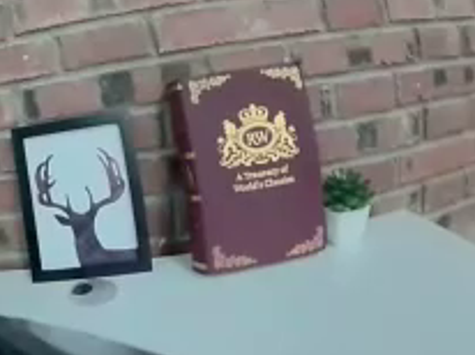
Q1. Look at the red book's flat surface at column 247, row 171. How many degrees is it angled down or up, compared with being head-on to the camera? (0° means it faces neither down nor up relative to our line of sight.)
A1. 0 degrees.

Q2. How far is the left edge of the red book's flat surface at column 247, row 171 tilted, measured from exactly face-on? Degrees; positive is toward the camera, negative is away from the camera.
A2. 25

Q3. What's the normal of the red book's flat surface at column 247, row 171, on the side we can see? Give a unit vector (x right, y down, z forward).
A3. (0.40, 0.02, -0.92)

